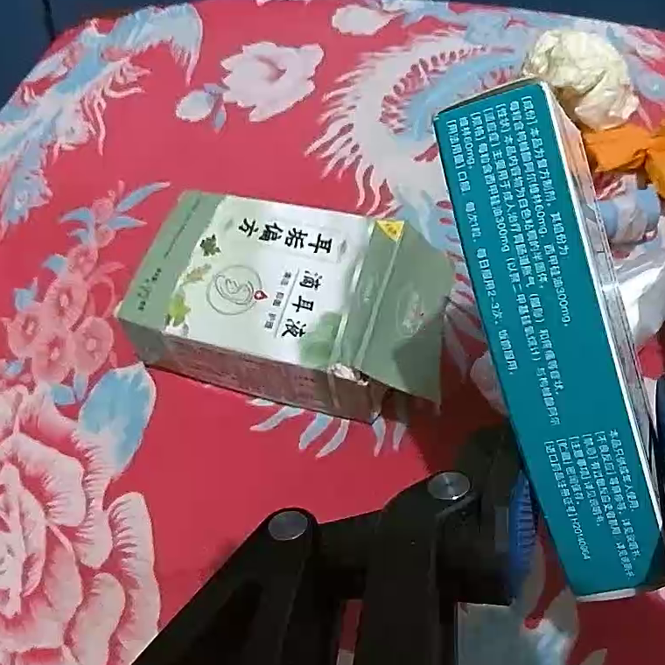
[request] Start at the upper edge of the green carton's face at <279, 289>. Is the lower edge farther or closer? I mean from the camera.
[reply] closer
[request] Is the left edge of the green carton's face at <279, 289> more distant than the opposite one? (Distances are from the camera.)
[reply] yep
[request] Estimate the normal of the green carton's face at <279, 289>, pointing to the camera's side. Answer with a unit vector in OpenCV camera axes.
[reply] (-0.10, -0.51, -0.85)
